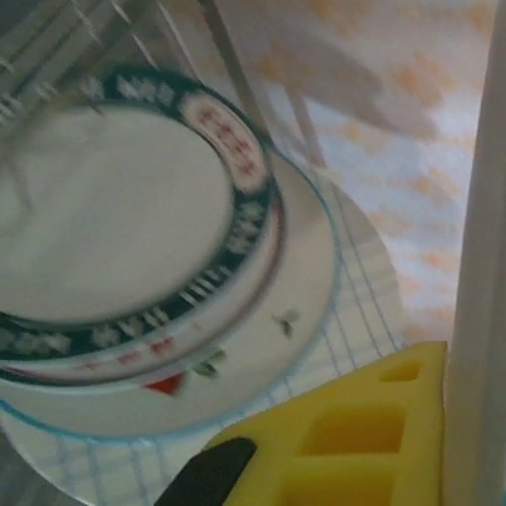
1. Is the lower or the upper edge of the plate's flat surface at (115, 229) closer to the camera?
lower
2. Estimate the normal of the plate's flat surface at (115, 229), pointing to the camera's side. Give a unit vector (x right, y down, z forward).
[-0.02, -0.49, -0.87]
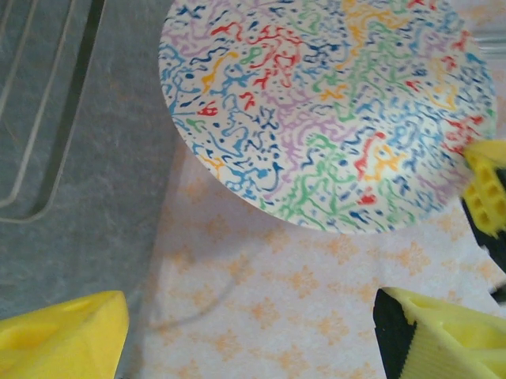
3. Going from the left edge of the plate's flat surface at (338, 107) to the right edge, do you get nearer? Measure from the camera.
no
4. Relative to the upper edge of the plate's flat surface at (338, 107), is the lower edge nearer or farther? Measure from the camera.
nearer
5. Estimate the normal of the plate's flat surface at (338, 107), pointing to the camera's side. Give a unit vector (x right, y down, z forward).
[0.10, -0.28, -0.96]
